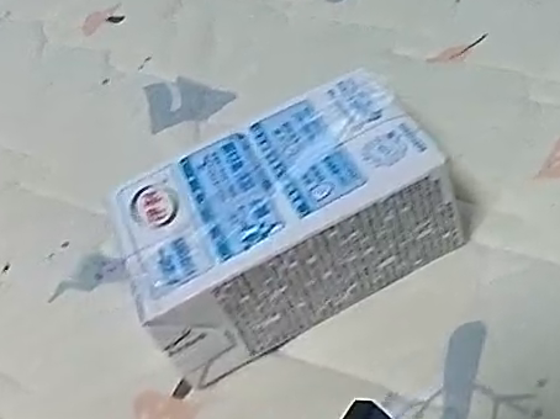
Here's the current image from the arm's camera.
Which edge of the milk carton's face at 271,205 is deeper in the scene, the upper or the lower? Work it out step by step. Normal (right, down, forward): (-0.28, -0.66, -0.70)
Result: The upper edge
